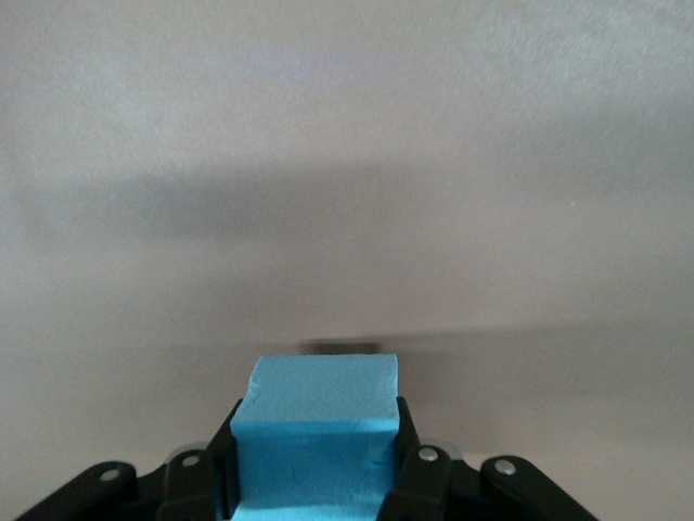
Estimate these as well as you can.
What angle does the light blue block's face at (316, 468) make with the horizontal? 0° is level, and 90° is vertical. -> 13 deg.
